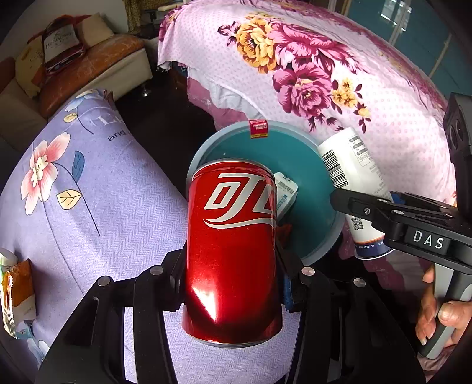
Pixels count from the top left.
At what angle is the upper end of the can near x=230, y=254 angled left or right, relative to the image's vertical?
0°

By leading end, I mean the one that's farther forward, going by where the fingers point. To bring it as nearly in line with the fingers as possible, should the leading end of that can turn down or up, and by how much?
turn it down by 52°

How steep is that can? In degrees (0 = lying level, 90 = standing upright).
0°

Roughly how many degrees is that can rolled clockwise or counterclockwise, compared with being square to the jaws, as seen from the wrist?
0°

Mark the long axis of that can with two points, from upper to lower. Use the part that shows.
x=231, y=158 and x=230, y=347

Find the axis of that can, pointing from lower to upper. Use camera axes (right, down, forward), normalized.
(-0.01, -0.92, 0.39)

